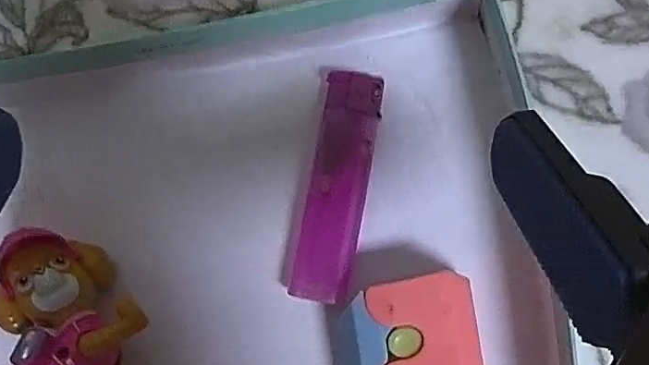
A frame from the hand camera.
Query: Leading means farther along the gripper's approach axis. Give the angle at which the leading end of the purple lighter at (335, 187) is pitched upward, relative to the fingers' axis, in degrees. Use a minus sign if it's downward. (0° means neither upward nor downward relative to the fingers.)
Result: 50
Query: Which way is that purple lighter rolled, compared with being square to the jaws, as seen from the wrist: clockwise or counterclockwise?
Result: CW.
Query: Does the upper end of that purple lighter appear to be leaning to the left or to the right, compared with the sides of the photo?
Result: Right.
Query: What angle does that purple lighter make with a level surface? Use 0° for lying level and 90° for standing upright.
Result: 1°.
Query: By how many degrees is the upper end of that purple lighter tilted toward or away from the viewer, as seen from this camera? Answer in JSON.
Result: {"direction": "away", "degrees": 3}
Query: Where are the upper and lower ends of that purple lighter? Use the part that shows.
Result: (358, 71) and (307, 301)
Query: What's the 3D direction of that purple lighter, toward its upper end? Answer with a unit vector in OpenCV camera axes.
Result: (0.20, -0.98, 0.05)
